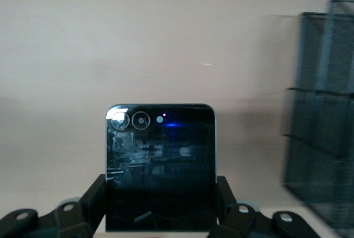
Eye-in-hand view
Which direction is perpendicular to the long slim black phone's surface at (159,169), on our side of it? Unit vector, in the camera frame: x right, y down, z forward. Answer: x=0.02, y=0.00, z=-1.00
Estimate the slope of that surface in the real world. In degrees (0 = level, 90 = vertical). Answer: 11 degrees
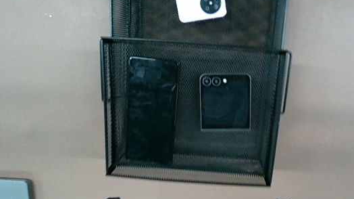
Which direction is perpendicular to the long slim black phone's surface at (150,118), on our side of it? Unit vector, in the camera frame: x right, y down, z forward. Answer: x=-0.19, y=0.21, z=-0.96
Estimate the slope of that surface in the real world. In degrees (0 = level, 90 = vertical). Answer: 3 degrees
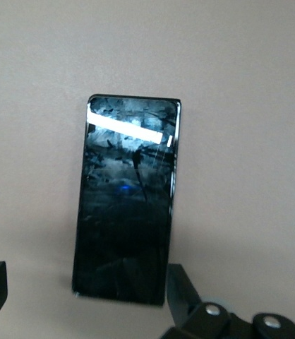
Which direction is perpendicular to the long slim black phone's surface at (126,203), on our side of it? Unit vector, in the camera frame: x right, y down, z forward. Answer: x=0.03, y=0.00, z=-1.00
